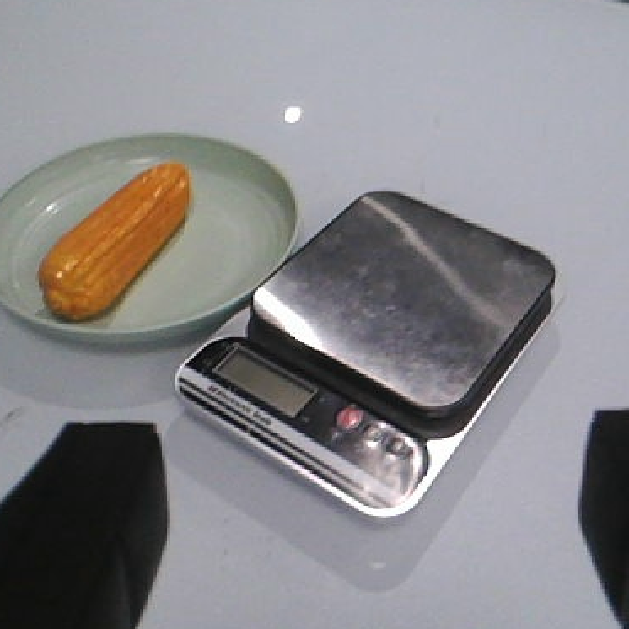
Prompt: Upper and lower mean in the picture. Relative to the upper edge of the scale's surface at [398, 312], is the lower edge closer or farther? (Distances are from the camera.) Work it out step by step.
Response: Normal (right, down, forward): x=-0.02, y=-0.71, z=-0.71
Result: Closer.

